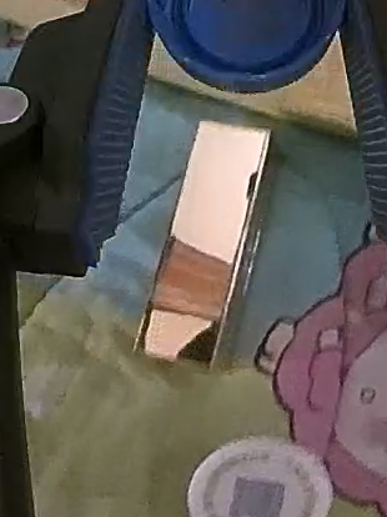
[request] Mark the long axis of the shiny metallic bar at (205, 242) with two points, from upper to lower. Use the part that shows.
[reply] (239, 121) and (170, 360)
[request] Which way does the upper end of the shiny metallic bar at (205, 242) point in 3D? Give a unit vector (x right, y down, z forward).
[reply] (0.27, -0.96, 0.10)
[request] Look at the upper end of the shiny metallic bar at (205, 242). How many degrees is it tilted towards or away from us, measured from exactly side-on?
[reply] away by 7°
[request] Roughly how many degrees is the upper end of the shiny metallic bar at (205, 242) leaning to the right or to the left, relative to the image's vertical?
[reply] right by 16°
